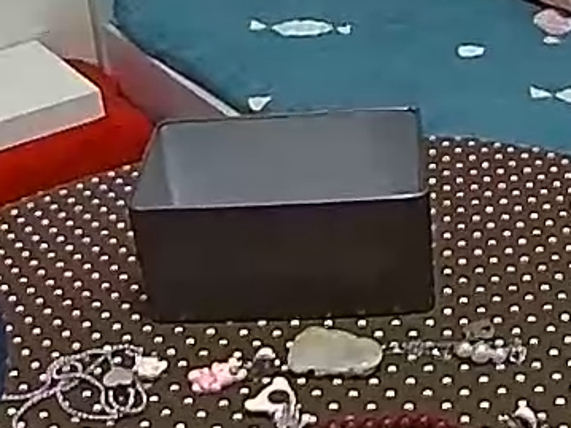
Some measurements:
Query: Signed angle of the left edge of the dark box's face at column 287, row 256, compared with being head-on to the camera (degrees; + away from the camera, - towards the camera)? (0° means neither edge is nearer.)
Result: 4
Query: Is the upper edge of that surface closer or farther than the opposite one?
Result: closer
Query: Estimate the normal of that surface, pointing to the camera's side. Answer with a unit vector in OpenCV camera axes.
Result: x=-0.05, y=0.53, z=-0.85
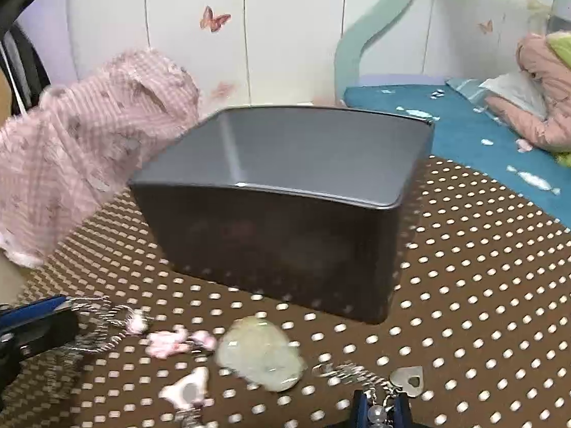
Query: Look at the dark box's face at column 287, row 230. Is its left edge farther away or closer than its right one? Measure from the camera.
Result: farther away
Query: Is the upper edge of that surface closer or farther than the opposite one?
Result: closer
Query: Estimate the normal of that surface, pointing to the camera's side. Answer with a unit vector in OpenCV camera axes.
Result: x=-0.45, y=0.58, z=-0.68
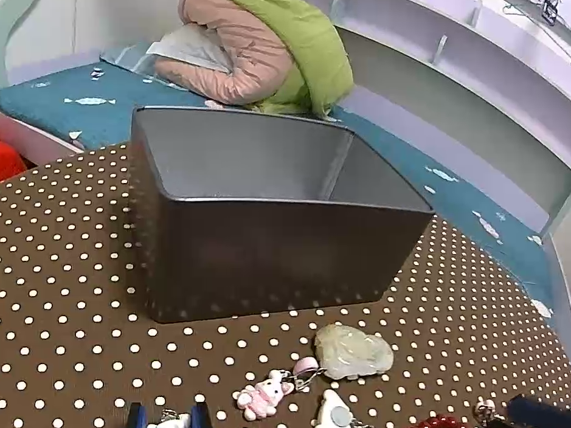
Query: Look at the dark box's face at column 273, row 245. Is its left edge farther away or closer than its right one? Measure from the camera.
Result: closer
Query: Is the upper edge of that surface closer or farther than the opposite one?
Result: closer
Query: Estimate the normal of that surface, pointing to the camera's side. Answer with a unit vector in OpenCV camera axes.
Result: x=0.40, y=0.60, z=-0.70
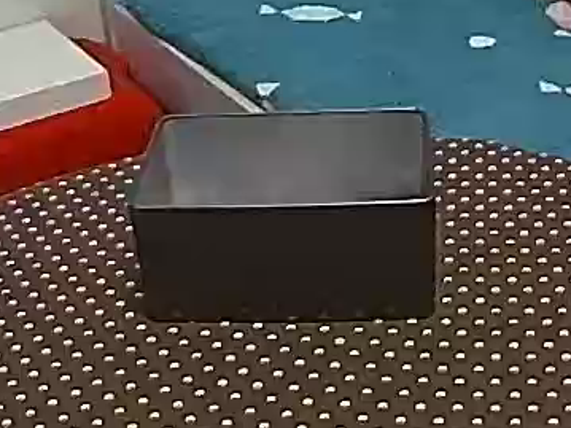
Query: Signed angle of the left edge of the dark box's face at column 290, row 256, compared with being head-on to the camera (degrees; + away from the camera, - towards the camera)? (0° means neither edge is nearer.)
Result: 5
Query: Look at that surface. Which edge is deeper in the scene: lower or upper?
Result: the lower edge
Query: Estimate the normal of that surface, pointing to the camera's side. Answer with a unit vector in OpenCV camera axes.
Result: x=-0.08, y=0.54, z=-0.84
